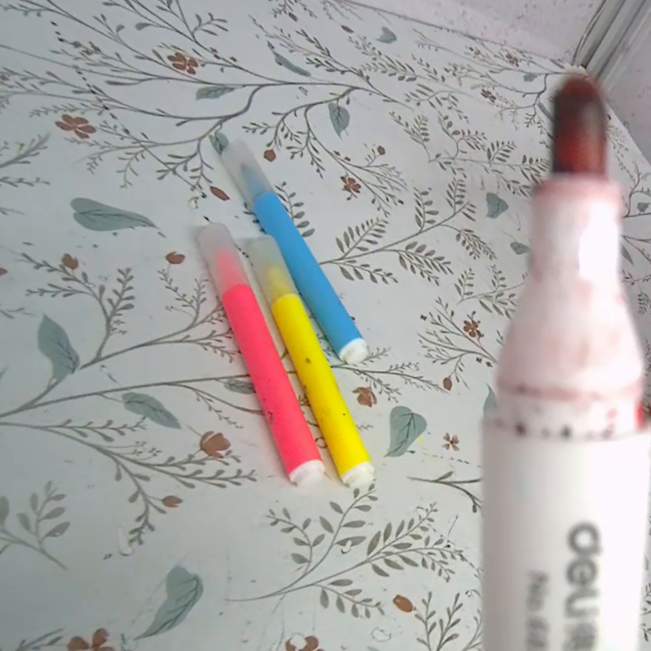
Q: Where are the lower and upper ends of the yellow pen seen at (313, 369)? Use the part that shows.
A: (362, 488) and (258, 237)
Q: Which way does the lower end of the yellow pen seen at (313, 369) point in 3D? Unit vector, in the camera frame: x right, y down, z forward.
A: (0.31, 0.76, -0.57)
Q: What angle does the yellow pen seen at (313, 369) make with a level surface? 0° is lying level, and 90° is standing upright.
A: 0°
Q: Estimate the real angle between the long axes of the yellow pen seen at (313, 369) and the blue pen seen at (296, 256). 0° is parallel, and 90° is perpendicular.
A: 7°
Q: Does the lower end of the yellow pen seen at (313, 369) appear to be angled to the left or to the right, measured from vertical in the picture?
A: To the right
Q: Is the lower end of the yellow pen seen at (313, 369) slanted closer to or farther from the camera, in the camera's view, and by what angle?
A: Closer to the camera by 33°
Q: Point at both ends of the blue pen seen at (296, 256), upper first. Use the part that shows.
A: (223, 131) and (359, 363)
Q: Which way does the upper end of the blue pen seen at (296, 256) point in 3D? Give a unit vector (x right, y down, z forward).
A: (-0.42, -0.75, 0.51)
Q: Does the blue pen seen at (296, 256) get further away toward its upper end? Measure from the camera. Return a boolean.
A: True
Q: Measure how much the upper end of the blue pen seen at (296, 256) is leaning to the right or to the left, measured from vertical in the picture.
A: To the left by 30°
